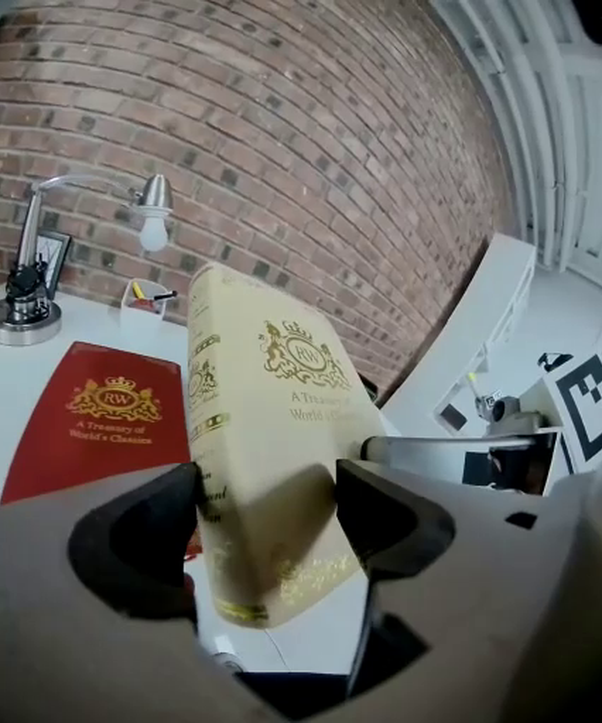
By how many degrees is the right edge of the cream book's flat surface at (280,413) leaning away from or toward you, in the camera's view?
Away from me by 41°

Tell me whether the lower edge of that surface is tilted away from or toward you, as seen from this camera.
Toward me

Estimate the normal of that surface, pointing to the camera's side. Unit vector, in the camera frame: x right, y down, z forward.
[0.67, -0.52, -0.53]

